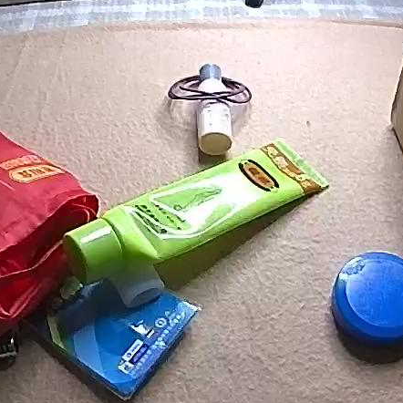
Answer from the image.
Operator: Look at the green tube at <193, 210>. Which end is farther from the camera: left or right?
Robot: Right
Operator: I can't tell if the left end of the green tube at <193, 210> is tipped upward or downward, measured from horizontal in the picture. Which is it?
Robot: Down
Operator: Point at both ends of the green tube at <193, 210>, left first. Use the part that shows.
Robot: <71, 266> and <315, 154>
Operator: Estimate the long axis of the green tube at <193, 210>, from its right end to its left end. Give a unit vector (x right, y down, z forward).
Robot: (-0.76, 0.34, -0.55)
